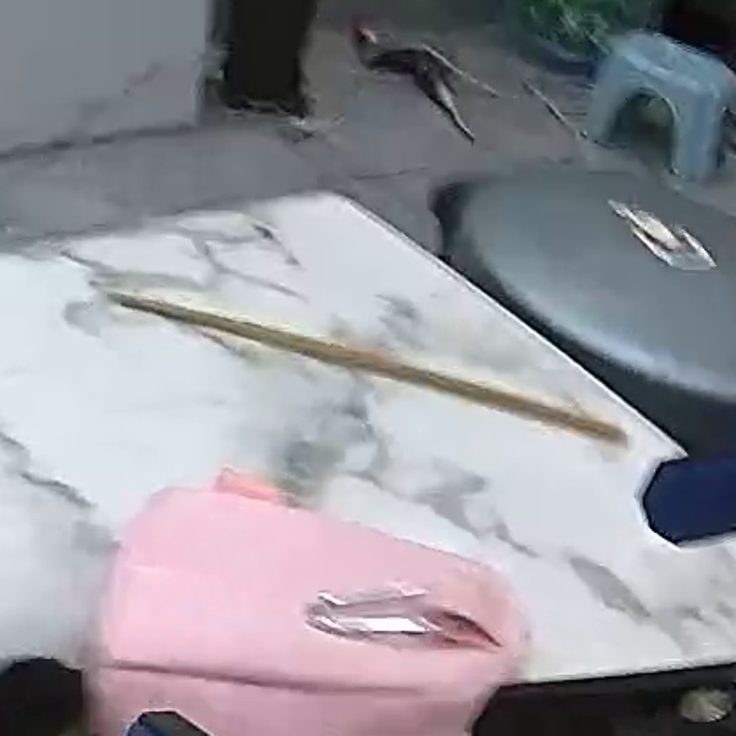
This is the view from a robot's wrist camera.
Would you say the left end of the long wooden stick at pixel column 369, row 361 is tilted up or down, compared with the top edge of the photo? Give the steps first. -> Ends: left column 107, row 292; right column 627, row 436
Result: up
